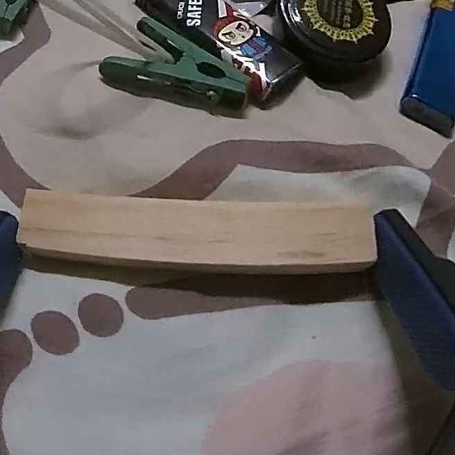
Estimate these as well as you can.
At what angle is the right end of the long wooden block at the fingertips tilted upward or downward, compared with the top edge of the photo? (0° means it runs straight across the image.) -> downward by 3°
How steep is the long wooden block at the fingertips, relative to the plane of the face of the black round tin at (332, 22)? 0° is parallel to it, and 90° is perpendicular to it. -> 2°
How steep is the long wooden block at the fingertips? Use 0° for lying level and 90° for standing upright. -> 3°
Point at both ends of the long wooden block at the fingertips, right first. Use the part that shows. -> (376, 239) and (19, 219)
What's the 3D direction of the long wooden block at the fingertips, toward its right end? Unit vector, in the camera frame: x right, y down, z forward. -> x=1.00, y=0.05, z=0.02
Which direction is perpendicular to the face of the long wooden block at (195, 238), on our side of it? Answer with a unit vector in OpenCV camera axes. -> x=0.04, y=-0.31, z=-0.95
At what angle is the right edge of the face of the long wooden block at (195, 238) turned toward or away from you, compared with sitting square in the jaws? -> toward me by 3°
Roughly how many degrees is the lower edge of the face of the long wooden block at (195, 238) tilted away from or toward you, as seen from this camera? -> toward me by 17°
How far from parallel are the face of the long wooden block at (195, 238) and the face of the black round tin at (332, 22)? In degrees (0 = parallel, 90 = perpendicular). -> 12°
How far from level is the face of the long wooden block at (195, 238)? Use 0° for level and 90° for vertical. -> 7°
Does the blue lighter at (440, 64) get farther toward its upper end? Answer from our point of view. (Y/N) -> Y
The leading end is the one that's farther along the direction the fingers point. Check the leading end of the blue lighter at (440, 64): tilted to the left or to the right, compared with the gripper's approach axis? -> to the right
